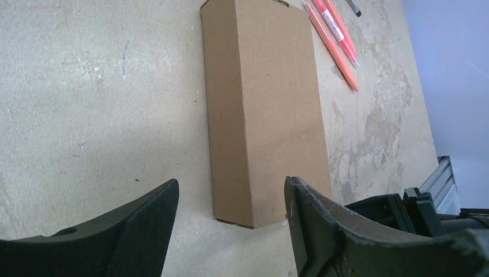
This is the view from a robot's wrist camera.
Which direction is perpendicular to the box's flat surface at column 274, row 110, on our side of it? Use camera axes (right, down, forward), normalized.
x=0.57, y=-0.13, z=-0.81
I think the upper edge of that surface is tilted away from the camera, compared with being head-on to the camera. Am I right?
yes
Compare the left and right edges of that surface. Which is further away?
the right edge
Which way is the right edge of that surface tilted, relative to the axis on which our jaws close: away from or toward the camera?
away from the camera
